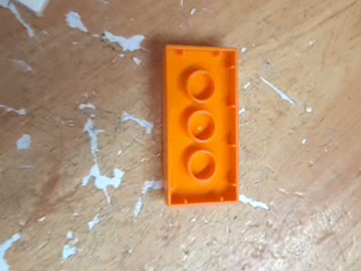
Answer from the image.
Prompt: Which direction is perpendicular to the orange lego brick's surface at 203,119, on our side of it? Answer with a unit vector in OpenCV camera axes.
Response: x=0.18, y=0.00, z=-0.98

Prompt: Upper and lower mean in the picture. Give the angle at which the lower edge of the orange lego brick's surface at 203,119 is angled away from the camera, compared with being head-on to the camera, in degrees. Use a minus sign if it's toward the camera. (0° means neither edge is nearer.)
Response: -2

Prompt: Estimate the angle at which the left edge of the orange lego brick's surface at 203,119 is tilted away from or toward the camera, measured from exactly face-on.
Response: 13° toward

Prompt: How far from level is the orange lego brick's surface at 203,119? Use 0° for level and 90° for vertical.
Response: 1°

